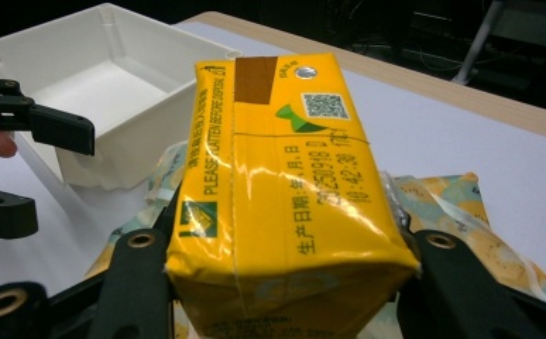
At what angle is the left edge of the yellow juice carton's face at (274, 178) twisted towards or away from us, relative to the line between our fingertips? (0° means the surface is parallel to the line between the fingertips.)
Away by 4°

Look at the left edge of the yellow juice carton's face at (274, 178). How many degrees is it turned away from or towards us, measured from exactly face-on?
0°

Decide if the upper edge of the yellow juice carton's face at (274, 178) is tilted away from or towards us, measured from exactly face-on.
Away

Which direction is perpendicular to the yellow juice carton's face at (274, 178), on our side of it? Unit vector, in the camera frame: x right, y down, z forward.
x=0.00, y=-0.62, z=-0.79

